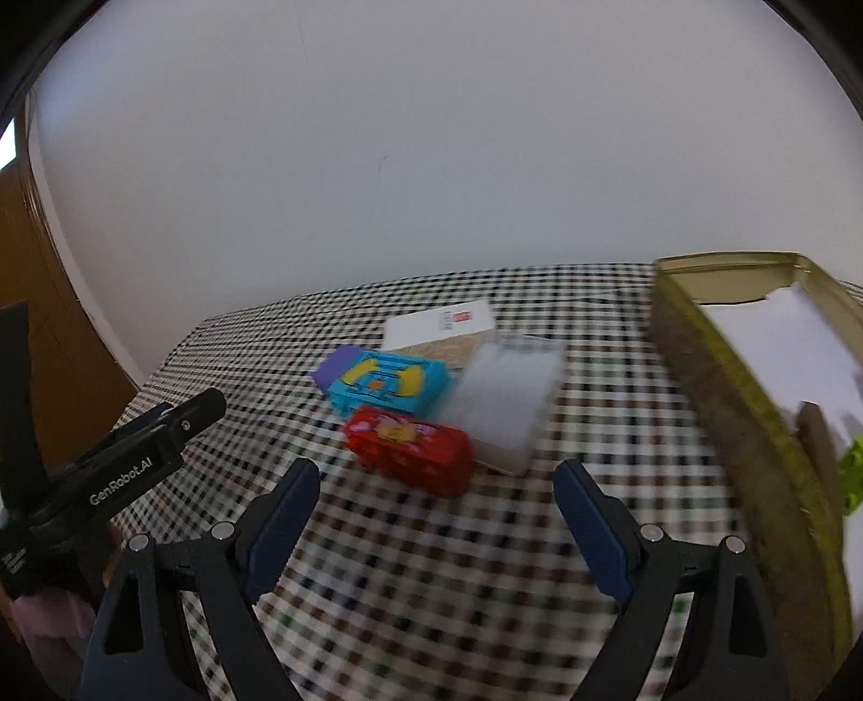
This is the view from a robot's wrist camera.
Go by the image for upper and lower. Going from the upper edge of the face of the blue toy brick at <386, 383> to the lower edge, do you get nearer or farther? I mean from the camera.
Nearer
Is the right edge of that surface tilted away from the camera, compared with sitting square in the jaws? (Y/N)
N
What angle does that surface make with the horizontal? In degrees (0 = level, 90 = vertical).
4°
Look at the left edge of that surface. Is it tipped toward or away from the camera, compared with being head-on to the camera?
Away
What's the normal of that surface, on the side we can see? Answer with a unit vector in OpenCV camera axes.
(-0.27, -0.72, -0.64)
